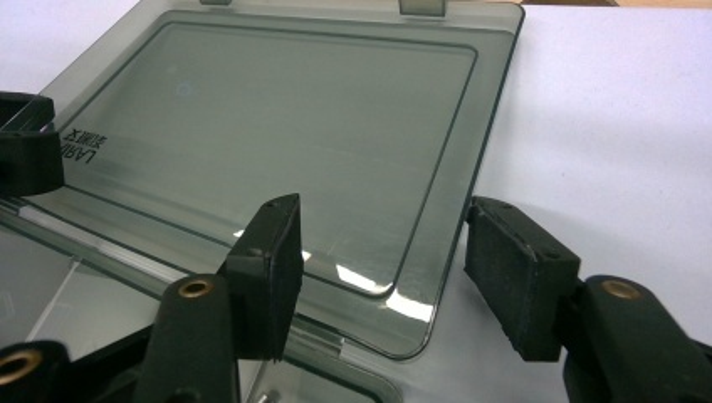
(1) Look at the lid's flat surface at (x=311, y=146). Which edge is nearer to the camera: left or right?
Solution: The right edge.
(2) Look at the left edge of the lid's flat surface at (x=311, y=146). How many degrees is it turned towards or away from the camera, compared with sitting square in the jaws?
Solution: Away from the camera by 14 degrees.
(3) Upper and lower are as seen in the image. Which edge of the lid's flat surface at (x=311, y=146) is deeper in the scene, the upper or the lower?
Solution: The upper edge.
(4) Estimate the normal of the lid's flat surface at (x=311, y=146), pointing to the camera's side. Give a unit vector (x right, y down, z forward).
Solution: [-0.23, -0.43, -0.87]
